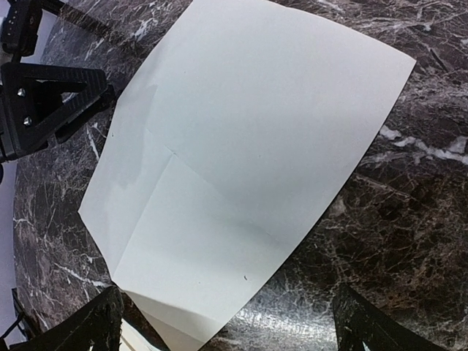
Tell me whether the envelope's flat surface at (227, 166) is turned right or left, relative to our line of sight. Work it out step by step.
Normal (right, down, forward): x=-0.46, y=-0.10, z=-0.88
Result: left

